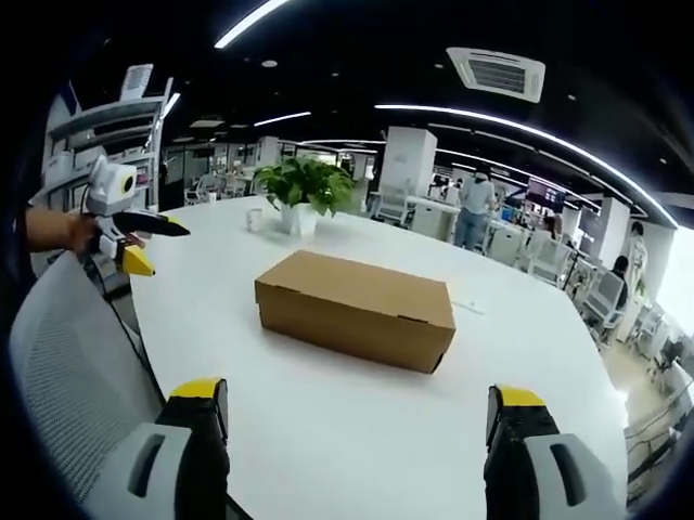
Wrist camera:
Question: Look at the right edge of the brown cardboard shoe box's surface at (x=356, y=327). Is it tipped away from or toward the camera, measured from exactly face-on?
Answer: Toward

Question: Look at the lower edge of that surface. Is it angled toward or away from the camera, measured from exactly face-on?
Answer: Away

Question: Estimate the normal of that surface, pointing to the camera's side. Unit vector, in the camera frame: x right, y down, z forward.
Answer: [-0.29, 0.34, -0.90]

